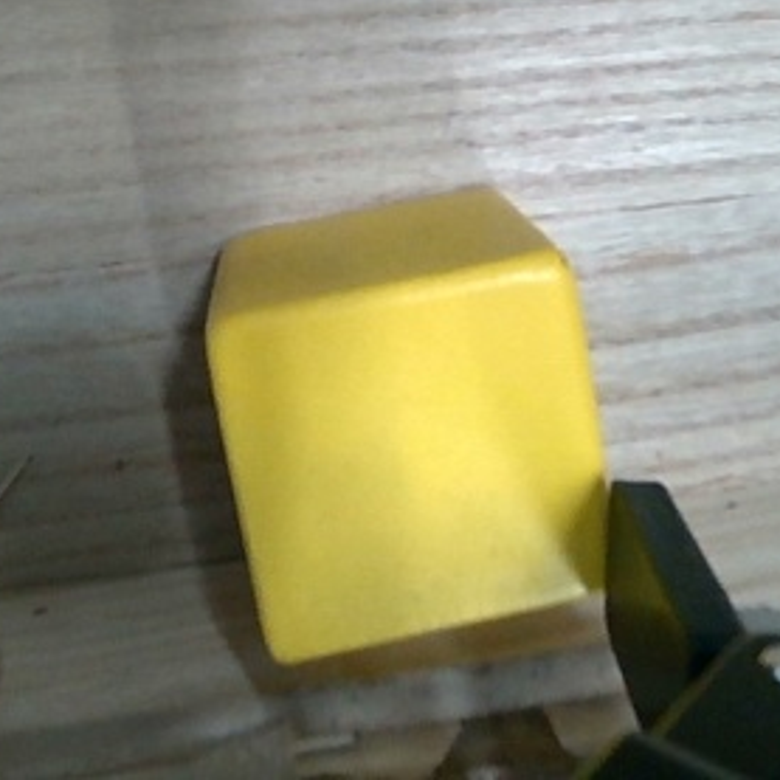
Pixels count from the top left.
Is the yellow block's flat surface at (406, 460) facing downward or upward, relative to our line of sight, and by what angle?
20 degrees downward
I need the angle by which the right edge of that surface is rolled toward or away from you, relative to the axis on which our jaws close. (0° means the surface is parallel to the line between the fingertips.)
2 degrees away from me
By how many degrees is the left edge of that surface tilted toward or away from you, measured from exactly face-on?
4 degrees toward me
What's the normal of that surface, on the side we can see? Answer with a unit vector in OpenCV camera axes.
(0.05, 0.29, -0.96)
